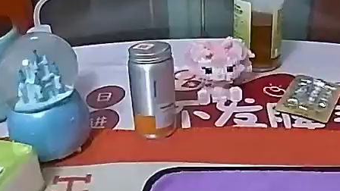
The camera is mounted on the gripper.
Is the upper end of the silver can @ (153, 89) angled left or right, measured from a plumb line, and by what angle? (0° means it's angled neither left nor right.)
0°
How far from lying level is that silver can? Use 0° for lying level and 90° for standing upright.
82°
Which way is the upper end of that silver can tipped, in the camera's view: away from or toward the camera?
Toward
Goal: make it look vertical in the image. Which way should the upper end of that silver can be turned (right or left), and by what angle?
Turn it 6° right
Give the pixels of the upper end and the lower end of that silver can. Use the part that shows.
(148, 41) and (158, 138)
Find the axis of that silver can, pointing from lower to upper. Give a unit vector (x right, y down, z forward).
x=-0.08, y=-0.93, z=-0.37
